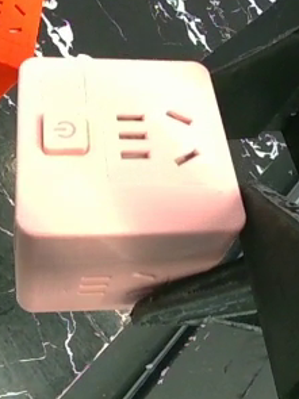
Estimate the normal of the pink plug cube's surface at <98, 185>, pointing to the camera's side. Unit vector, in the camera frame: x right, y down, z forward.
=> x=0.21, y=-0.47, z=-0.86
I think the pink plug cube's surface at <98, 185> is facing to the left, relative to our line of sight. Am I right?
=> no
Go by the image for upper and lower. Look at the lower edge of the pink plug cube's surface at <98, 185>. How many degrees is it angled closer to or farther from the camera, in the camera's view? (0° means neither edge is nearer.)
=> closer to the camera by 30°
